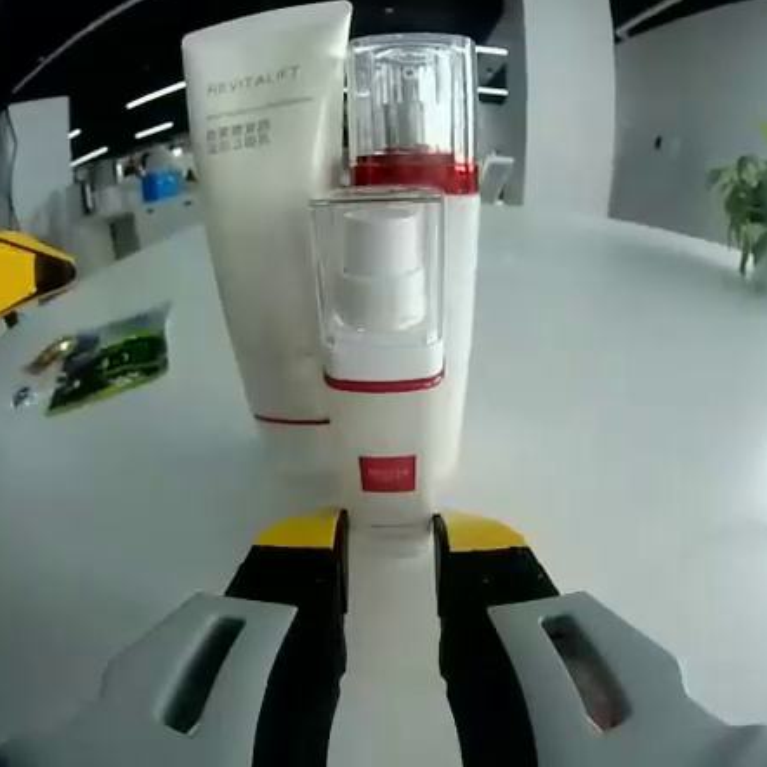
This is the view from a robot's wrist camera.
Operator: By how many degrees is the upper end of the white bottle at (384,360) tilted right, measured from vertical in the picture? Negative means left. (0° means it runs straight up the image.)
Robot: 0
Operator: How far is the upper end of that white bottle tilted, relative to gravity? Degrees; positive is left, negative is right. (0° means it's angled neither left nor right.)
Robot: -1
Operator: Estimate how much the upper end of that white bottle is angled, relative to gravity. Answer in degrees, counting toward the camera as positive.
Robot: -11
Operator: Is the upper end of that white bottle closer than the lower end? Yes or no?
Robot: yes
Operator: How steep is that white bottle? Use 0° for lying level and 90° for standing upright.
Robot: 79°
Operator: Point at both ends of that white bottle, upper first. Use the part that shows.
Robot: (383,188) and (386,532)
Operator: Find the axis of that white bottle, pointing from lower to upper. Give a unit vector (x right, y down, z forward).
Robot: x=-0.01, y=-0.91, z=-0.41
